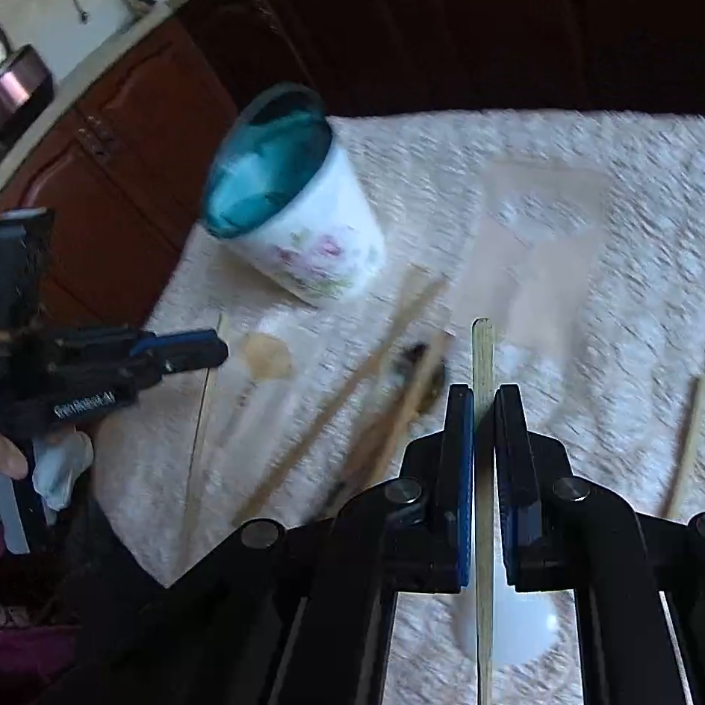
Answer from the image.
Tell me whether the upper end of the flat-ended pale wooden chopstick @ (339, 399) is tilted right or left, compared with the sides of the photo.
Right.
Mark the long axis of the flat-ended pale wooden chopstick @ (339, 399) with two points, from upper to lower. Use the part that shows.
(442, 274) and (239, 524)
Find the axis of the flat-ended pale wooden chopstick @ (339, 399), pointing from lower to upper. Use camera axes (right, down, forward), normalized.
x=0.64, y=-0.77, z=0.04
